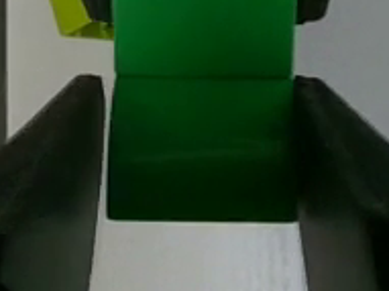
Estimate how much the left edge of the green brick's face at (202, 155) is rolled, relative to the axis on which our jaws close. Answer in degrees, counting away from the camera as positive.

1

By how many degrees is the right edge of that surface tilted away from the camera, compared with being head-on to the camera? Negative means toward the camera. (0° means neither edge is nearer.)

-2

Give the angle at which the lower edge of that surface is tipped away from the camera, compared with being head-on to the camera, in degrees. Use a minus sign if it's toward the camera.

-4

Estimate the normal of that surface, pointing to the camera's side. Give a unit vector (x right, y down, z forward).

[-0.04, -0.07, -1.00]

